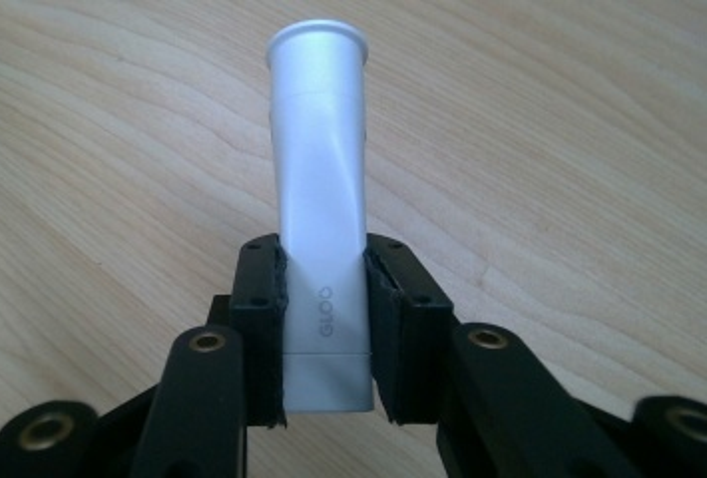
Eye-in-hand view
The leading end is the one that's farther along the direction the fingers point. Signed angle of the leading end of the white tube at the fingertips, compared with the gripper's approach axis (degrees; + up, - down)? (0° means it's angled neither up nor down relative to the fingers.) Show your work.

Ends: upper x=312, y=20; lower x=331, y=411
Axis, lower to upper (right, down, forward): [-0.06, -0.99, 0.13]
Fingers: [-0.15, -0.31, 0.94]
Result: 64

